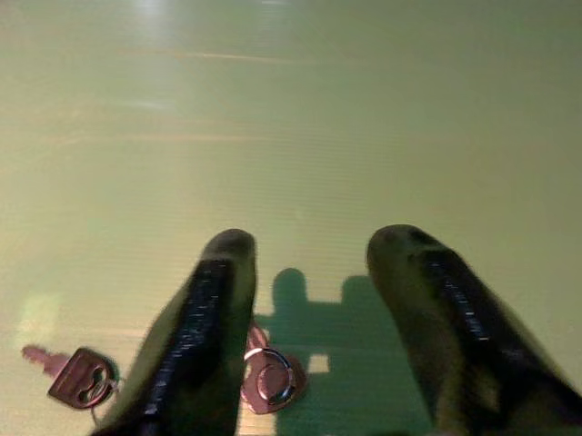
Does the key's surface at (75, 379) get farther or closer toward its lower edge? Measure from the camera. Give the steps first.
Normal (right, down, forward): (0.00, -0.56, -0.83)
Result: closer
